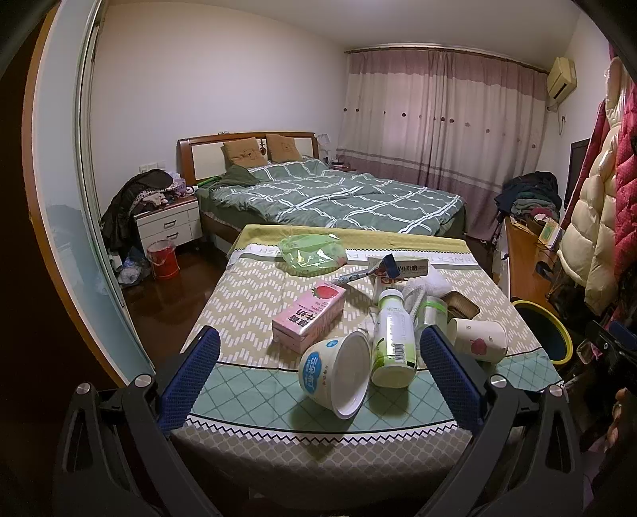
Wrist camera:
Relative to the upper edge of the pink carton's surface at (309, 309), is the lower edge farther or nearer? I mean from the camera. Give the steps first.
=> Normal (right, down, forward): (0.05, -0.87, -0.50)
Result: nearer
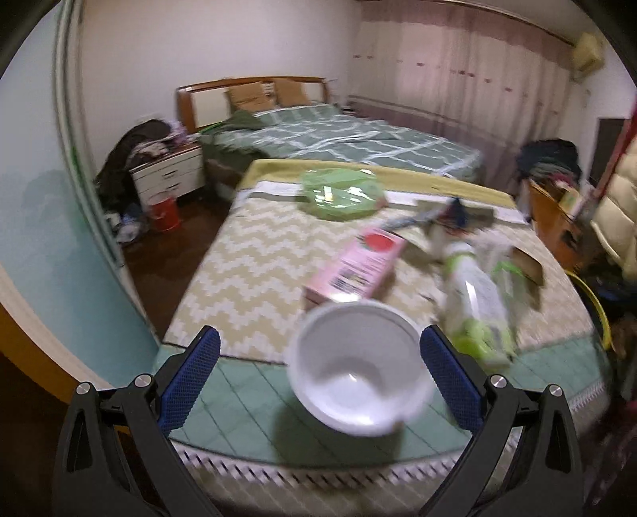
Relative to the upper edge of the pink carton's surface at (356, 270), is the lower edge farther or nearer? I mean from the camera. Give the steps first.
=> Normal (right, down, forward): (0.06, -0.74, -0.67)
Result: nearer
